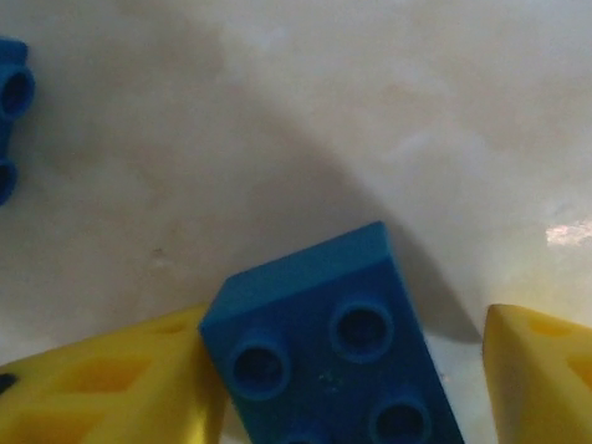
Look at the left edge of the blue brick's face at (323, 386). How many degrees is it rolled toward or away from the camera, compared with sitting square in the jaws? 1 degree toward
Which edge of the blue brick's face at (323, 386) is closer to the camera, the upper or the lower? Upper
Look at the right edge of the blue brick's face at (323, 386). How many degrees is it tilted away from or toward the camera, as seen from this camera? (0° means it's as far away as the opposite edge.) 3 degrees toward
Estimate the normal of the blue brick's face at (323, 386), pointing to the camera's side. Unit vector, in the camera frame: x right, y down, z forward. (-0.11, 0.26, -0.96)
